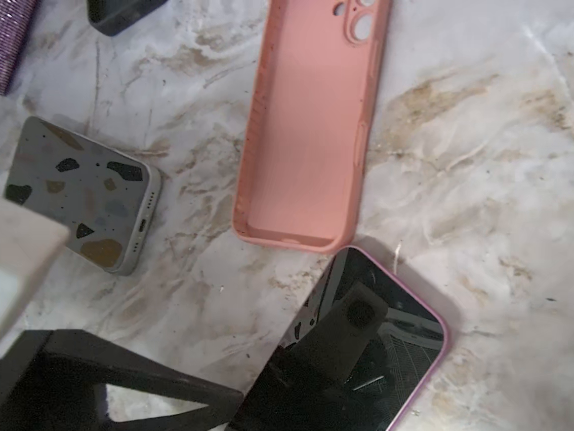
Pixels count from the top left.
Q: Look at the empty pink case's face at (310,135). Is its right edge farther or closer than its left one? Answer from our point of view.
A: closer
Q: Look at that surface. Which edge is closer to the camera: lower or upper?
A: the lower edge
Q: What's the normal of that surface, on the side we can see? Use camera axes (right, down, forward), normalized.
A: x=-0.63, y=-0.27, z=-0.73
